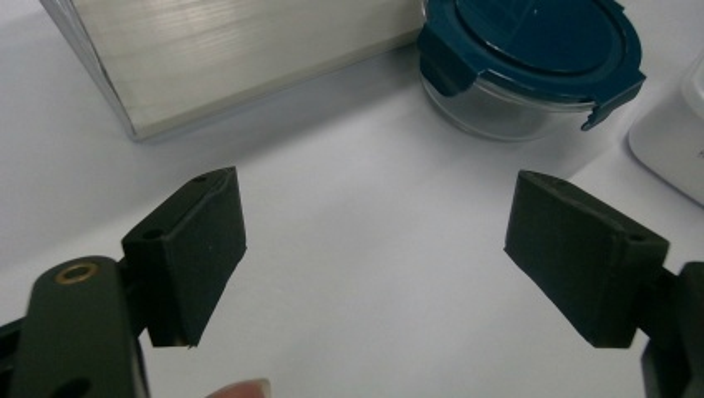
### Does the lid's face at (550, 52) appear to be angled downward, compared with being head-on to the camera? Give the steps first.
Normal (right, down, forward): (0.14, -0.42, -0.90)
Result: No

